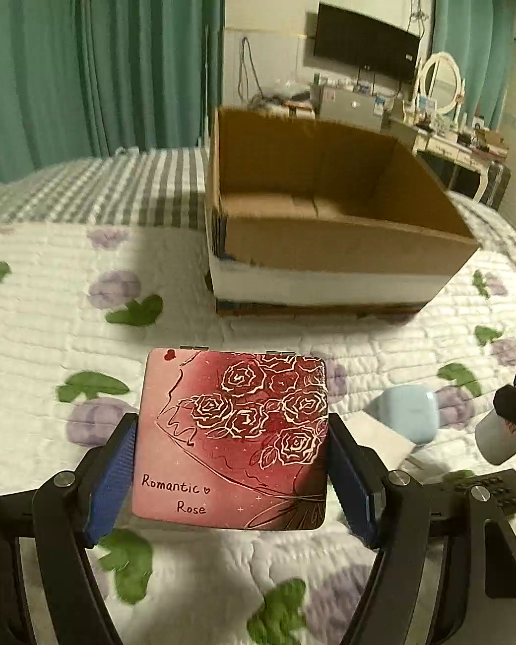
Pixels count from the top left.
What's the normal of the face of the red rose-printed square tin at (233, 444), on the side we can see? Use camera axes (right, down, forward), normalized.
(0.07, -0.45, -0.89)
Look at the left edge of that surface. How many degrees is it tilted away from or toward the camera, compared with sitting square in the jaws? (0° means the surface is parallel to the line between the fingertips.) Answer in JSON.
{"direction": "away", "degrees": 2}
